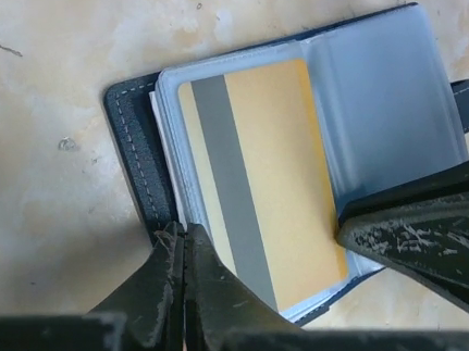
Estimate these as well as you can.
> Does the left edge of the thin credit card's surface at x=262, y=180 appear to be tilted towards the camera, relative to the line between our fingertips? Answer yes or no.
Yes
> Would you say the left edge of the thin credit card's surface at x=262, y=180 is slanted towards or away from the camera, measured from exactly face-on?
Towards
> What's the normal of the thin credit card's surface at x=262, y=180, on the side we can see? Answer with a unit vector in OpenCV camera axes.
x=0.55, y=-0.01, z=-0.84
